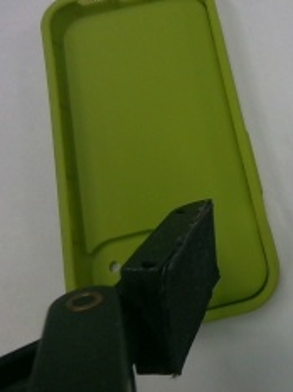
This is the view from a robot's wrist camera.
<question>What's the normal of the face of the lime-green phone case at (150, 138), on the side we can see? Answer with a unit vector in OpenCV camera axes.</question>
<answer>(-0.34, -0.26, -0.90)</answer>
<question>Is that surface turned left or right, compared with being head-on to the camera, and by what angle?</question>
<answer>Left by 21 degrees.</answer>
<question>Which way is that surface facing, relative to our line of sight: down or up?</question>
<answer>Up.</answer>
